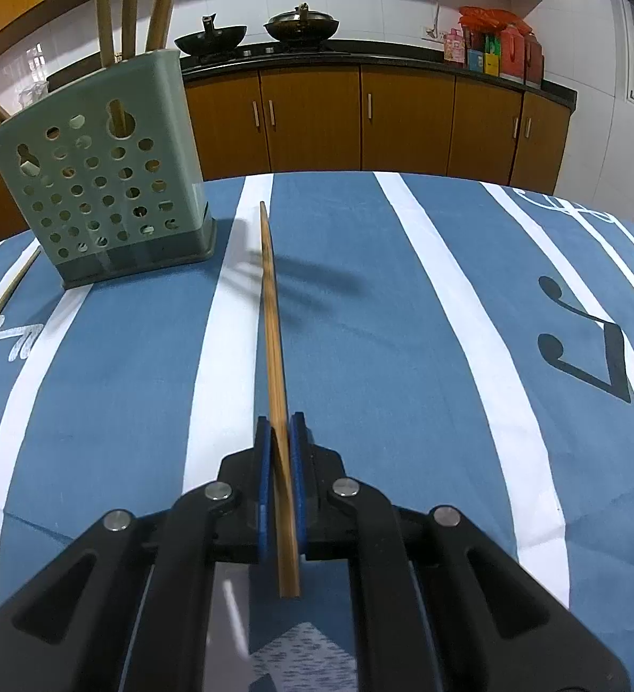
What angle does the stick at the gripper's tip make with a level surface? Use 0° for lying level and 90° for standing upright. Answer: 1 degree
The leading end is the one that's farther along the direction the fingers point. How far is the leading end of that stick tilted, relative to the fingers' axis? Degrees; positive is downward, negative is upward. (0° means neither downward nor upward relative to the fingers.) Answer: -34
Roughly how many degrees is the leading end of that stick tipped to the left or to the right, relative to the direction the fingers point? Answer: left by 4 degrees
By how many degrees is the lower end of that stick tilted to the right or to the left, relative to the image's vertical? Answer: right by 4 degrees
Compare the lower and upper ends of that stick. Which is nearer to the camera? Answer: lower
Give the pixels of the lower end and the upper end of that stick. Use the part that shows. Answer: 291,597 and 264,201
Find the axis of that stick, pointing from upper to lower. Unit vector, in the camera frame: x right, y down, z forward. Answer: (0.13, 0.75, -0.65)
